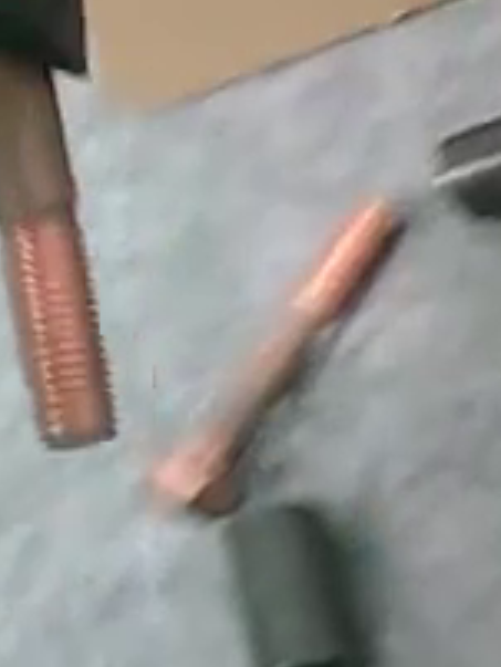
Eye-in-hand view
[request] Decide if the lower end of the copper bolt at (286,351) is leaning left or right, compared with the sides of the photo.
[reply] left
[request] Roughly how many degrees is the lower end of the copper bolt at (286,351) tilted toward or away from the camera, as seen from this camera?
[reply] toward by 10 deg
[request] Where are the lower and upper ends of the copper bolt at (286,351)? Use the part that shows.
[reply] (176,506) and (390,204)
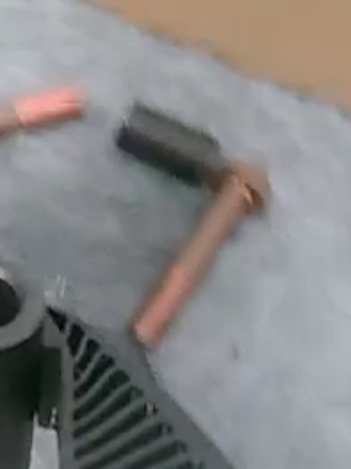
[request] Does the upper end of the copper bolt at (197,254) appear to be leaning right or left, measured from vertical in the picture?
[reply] right
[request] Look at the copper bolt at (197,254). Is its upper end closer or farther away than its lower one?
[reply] farther away
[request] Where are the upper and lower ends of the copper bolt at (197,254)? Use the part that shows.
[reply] (257,166) and (139,341)
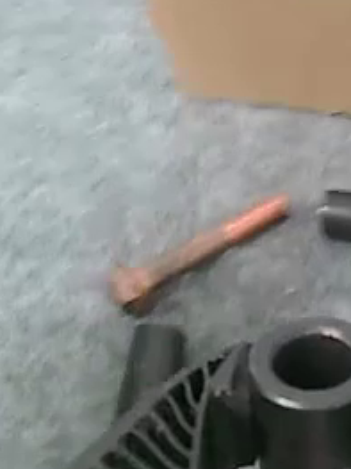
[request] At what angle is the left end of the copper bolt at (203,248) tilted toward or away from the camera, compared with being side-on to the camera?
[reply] toward by 15 deg
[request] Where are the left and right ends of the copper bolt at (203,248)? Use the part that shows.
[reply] (112,297) and (291,201)
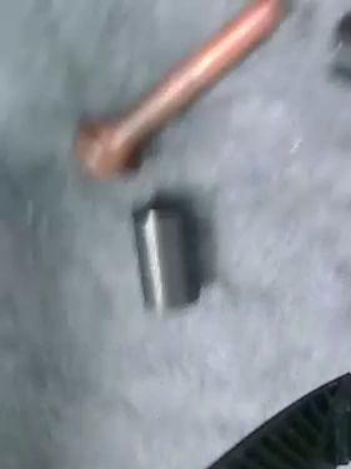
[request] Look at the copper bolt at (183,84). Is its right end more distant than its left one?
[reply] no
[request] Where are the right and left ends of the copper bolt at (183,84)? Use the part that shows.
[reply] (280,0) and (85,169)
